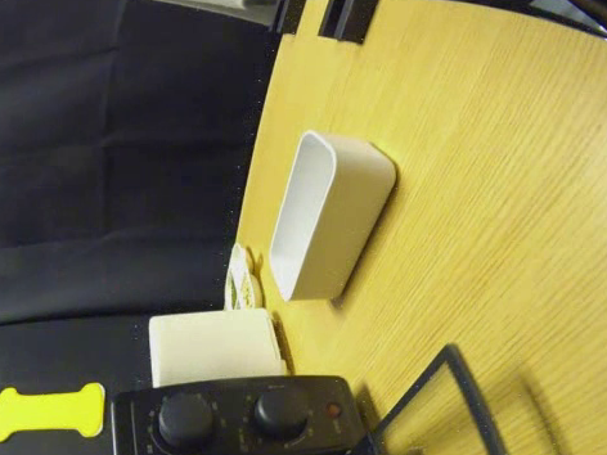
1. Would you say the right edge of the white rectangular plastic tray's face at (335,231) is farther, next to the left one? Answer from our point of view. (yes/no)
yes
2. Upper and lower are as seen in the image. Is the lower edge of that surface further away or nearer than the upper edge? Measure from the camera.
further away
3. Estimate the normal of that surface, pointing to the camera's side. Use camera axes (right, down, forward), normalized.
(0.23, 0.53, -0.82)
